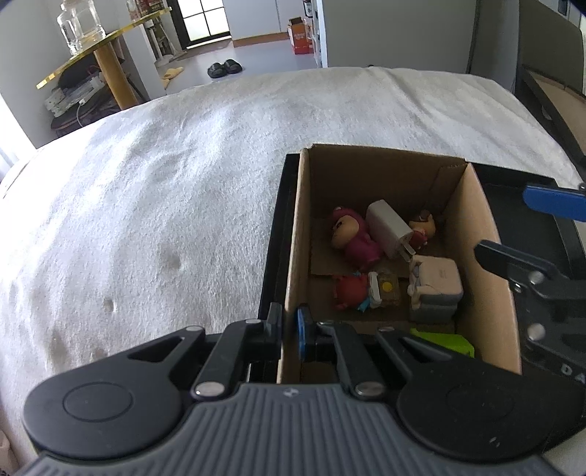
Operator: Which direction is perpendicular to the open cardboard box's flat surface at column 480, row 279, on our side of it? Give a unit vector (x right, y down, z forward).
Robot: x=-1.00, y=-0.04, z=0.09
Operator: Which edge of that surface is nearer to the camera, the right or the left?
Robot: Right.
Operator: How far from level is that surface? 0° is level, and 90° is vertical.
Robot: 86 deg.
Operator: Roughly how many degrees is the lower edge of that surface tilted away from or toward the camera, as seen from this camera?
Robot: Toward by 1 deg.
